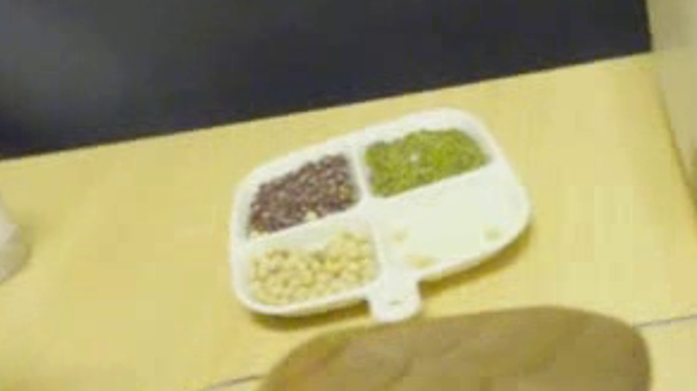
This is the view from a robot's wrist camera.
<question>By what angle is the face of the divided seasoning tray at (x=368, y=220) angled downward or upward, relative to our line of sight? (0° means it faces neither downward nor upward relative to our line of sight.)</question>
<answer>51 degrees upward.</answer>
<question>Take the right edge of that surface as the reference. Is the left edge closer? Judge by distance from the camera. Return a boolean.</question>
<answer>False</answer>
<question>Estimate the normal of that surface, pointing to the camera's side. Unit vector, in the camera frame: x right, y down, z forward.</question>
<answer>(-0.23, -0.78, -0.58)</answer>
